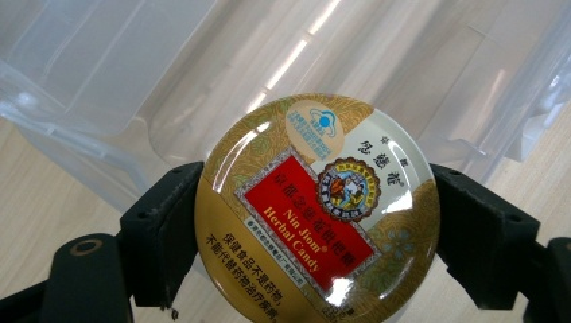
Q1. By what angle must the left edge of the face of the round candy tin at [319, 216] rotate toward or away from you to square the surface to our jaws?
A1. turn it toward me by 1 deg

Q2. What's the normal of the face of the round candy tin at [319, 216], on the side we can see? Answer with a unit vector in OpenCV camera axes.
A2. [-0.02, -0.04, -1.00]

